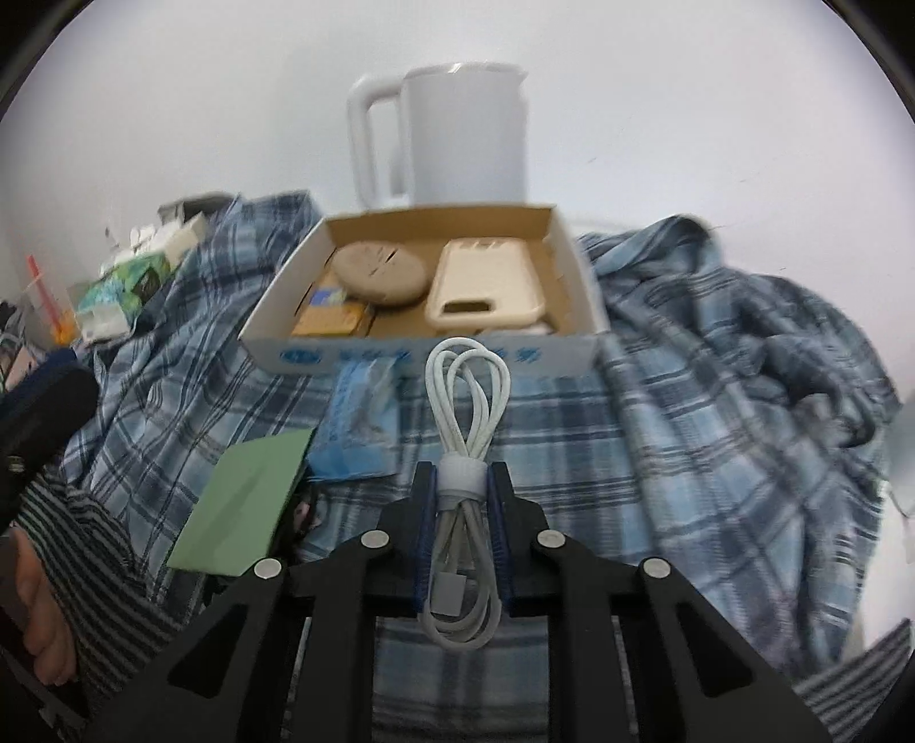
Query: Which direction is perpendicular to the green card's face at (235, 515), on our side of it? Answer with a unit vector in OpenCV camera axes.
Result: [-0.16, -0.82, -0.54]
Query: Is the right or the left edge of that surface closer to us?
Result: Right.
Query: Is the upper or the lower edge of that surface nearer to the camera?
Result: Lower.
